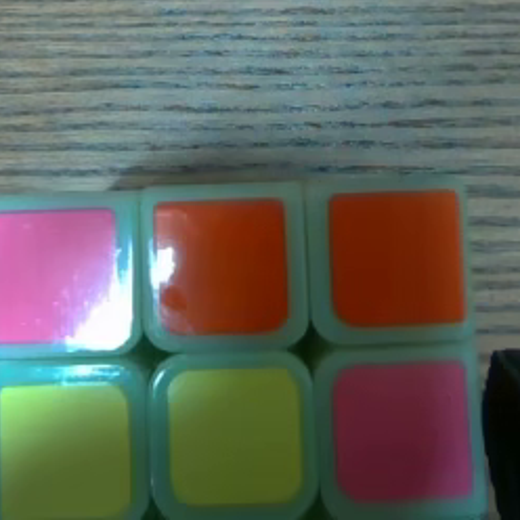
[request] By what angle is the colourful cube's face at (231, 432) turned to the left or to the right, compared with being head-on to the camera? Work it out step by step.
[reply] Normal (right, down, forward): [0.00, 0.09, -1.00]
Result: Left by 2 degrees
